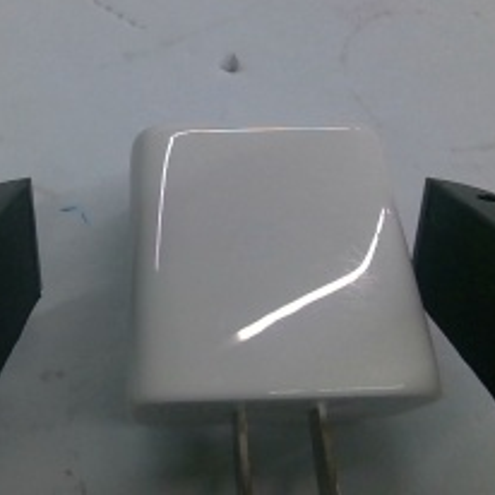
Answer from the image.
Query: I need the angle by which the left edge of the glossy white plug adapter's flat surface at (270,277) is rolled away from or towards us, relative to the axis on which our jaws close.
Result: 0°
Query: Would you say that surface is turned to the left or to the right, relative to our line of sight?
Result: Right
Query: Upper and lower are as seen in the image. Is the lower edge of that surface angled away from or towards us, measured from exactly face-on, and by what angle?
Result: 22° towards
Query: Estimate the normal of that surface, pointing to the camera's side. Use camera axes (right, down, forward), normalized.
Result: x=0.11, y=-0.42, z=-0.90
